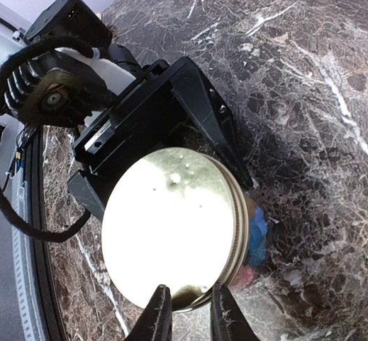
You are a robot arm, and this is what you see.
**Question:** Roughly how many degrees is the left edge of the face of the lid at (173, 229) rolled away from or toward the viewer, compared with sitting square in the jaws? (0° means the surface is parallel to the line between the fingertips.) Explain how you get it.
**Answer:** Normal (right, down, forward): (-0.51, -0.33, -0.79)
Line between the fingertips: (1.00, -0.01, -0.03)
Result: 29° away from the viewer

